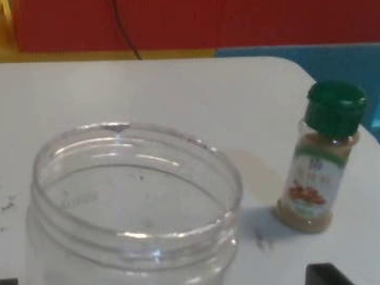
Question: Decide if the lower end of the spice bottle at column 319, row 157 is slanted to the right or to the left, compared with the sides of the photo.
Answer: Left

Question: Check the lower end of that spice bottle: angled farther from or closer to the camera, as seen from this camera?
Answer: Farther

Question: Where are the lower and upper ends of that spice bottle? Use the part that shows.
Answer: column 299, row 230 and column 340, row 82

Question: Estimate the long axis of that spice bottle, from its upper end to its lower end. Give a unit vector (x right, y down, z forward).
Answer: [-0.12, 0.88, 0.46]

